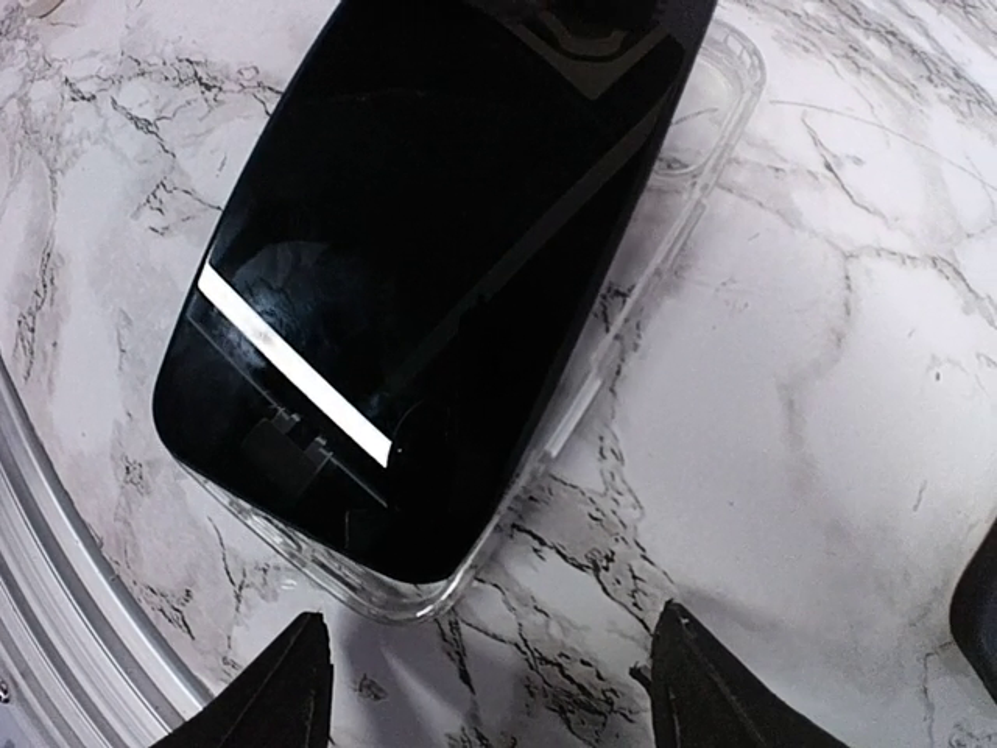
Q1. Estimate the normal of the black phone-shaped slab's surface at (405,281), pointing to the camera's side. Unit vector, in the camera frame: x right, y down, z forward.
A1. [-0.03, 0.03, -1.00]

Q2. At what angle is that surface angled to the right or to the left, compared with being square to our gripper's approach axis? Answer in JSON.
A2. {"direction": "left", "degrees": 3}

